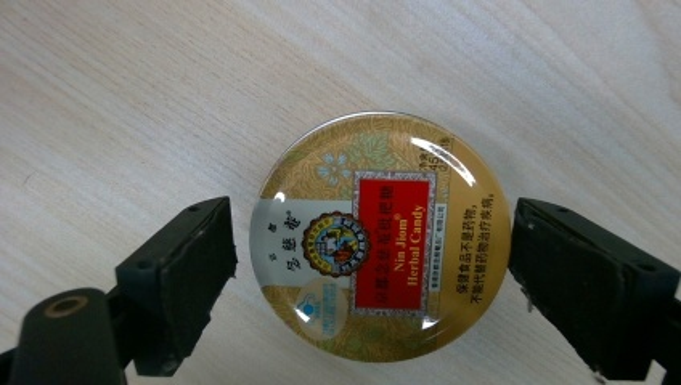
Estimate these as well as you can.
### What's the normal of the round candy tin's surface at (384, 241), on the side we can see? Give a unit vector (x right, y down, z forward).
[-0.02, 0.18, -0.98]

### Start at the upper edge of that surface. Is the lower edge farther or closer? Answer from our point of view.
farther

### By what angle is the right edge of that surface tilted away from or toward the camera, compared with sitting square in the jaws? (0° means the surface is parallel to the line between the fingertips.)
toward by 2°

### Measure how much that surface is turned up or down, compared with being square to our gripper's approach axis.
up by 8°

